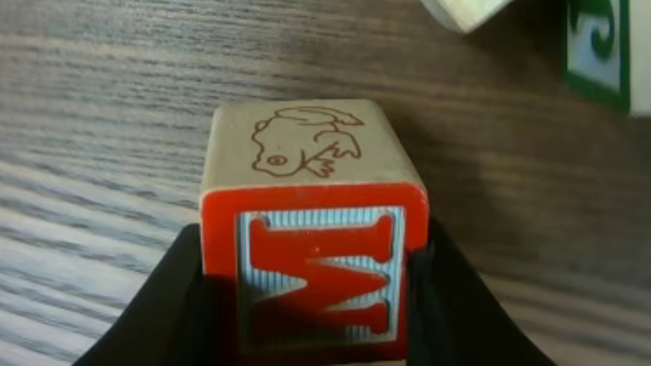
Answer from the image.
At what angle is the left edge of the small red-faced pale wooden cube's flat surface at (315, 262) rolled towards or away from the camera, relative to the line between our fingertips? towards the camera by 1°
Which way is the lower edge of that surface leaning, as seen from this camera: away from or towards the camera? away from the camera
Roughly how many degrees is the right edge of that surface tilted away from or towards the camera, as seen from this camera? away from the camera by 1°
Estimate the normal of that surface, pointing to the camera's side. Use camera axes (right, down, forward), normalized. [0.03, 0.37, -0.93]
